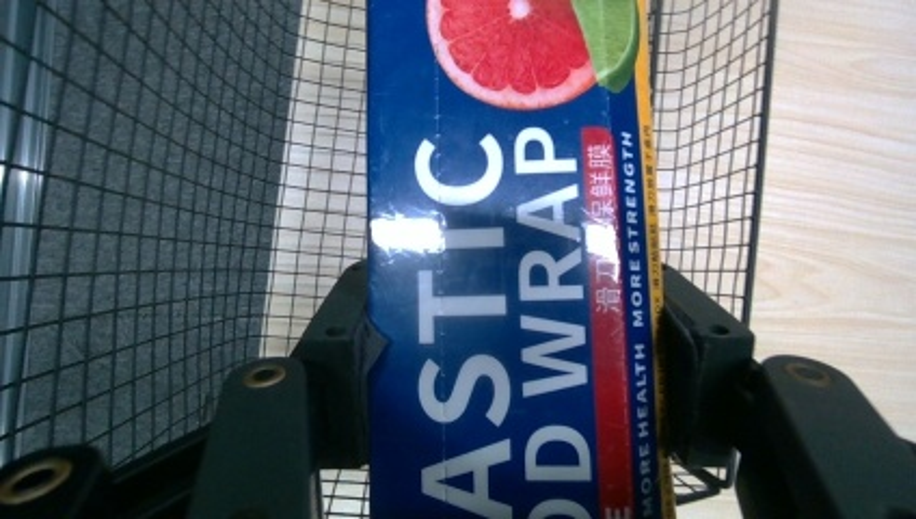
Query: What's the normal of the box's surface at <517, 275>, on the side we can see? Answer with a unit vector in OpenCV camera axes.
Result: [-0.02, -0.05, -1.00]
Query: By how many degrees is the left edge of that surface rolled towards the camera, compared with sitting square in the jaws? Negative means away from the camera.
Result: -1
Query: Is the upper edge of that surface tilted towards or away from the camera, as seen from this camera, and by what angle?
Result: Away from the camera by 1 degree.
